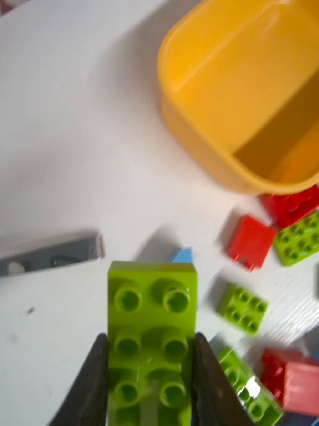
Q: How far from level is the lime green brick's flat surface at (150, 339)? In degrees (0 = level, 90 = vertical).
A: 13°
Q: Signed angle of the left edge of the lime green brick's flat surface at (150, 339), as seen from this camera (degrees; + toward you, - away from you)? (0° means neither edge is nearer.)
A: -3
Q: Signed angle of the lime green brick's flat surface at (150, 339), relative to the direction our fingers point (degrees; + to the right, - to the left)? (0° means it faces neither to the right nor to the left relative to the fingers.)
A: -4
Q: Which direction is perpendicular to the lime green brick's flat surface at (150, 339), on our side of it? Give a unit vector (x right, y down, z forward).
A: [-0.01, 0.06, -1.00]
